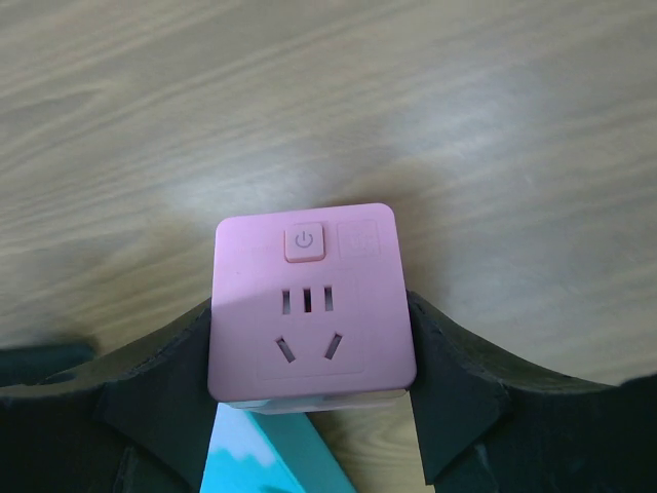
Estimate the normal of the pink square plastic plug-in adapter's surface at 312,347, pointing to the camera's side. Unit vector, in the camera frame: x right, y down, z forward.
(-0.04, -0.33, -0.94)
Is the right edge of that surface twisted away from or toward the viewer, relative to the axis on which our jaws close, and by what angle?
Toward by 2°.
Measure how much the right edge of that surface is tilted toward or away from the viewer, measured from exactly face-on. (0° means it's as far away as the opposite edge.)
Toward by 5°.
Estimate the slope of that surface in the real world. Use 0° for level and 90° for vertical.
29°.
